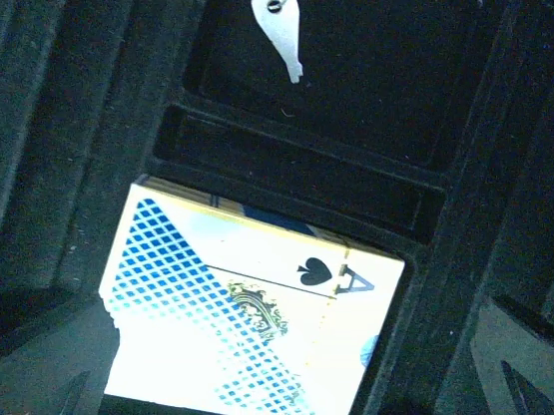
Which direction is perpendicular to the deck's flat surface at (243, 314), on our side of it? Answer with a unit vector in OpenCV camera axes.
x=0.03, y=0.18, z=-0.98
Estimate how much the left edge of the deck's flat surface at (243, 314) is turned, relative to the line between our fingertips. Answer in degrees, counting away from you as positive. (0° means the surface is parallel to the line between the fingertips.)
-4
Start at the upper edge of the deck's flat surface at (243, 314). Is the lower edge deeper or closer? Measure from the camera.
deeper
